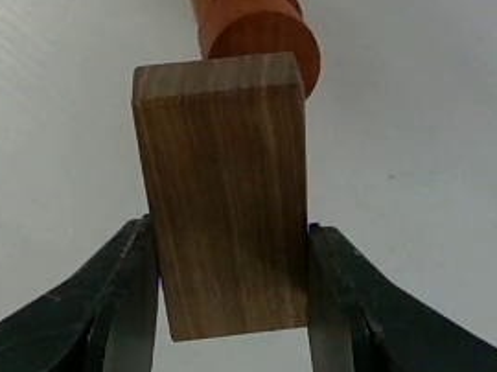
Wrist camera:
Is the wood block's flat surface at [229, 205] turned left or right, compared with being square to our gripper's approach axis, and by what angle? Right by 7 deg
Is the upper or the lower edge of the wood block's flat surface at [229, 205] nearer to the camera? The upper edge
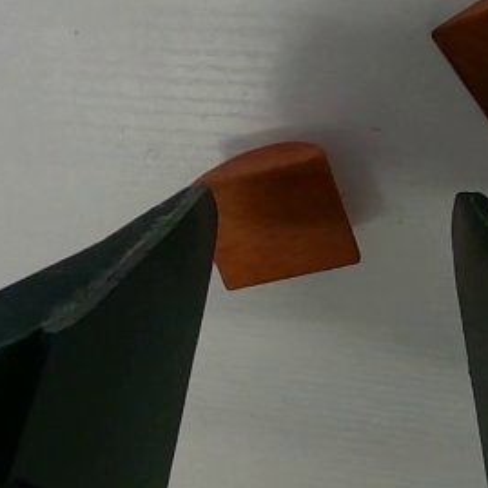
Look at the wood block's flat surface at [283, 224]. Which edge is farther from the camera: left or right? The left edge
